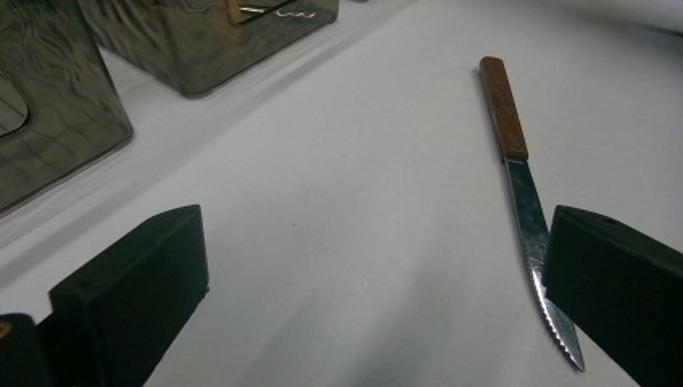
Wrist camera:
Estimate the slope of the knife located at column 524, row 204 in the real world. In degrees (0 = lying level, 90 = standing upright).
4 degrees

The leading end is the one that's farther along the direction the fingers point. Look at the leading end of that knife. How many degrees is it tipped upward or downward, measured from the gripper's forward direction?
38 degrees up

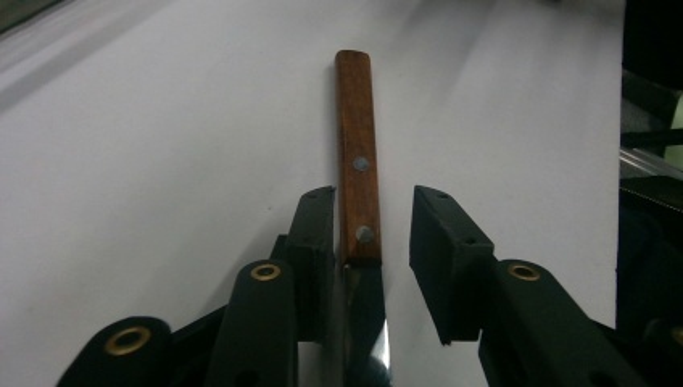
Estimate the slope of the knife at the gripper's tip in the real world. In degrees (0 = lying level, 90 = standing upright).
0 degrees

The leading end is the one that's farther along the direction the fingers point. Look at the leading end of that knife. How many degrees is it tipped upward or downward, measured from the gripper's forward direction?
44 degrees up

